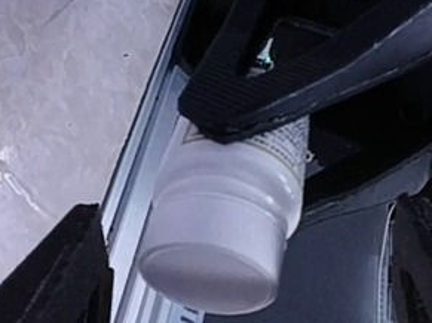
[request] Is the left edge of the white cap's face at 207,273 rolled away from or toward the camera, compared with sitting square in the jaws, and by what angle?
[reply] Away by 7 degrees.
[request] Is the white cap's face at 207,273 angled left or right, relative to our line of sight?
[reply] Left.
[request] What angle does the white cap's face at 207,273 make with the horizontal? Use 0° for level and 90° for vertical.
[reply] 79 degrees.
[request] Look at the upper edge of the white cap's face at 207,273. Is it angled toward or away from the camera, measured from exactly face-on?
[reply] Toward.
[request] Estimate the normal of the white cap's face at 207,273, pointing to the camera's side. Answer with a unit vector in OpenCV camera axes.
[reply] (-0.17, 0.64, -0.75)
